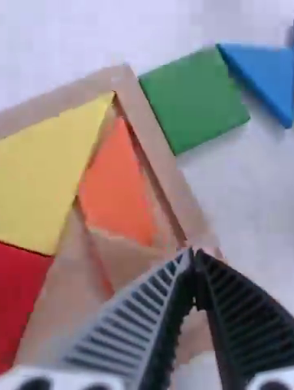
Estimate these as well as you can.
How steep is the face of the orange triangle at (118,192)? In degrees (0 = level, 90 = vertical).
4 degrees
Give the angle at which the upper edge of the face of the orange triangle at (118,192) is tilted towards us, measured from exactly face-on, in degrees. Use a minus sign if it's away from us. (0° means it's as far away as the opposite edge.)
1
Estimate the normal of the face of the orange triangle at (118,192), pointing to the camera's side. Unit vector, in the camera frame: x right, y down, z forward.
(-0.01, 0.02, -1.00)
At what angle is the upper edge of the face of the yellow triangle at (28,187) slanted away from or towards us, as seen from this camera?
away from us by 1 degree
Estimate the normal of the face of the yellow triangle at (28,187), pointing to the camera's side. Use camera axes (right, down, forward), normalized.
(-0.04, 0.00, -1.00)
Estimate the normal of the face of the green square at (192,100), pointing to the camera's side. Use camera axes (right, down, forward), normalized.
(-0.07, 0.02, -1.00)
